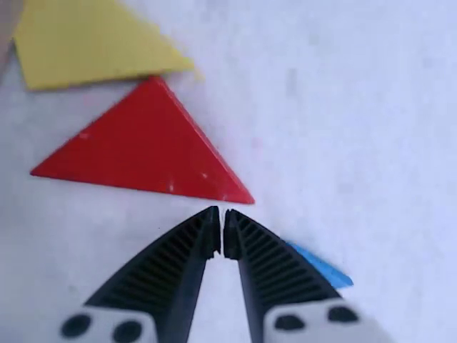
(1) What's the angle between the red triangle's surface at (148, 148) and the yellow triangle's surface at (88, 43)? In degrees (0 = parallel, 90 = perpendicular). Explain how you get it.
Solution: Normal (right, down, forward): [-0.04, 0.27, -0.96]
Other normal: [-0.04, 0.20, -0.98]
Result: 4 degrees
